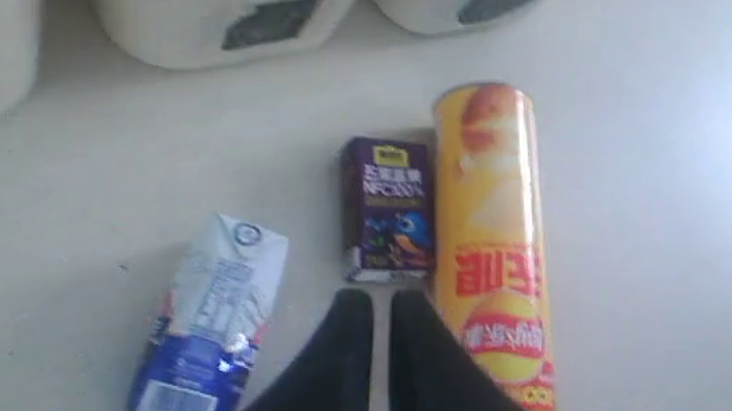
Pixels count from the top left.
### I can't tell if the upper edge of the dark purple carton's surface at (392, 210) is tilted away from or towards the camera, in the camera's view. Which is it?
Away

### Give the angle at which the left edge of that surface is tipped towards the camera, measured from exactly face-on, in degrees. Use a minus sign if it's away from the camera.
21

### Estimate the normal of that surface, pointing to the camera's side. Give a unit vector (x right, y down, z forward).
[0.30, -0.34, -0.89]

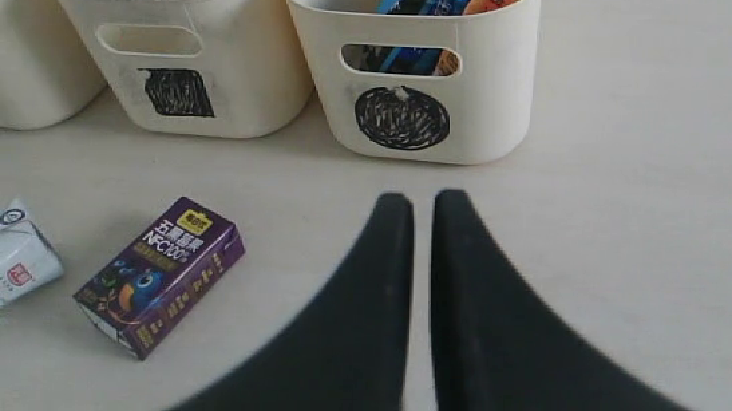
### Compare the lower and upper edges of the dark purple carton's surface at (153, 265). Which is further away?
Upper

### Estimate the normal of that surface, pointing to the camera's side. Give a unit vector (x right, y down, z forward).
[-0.17, -0.68, -0.71]

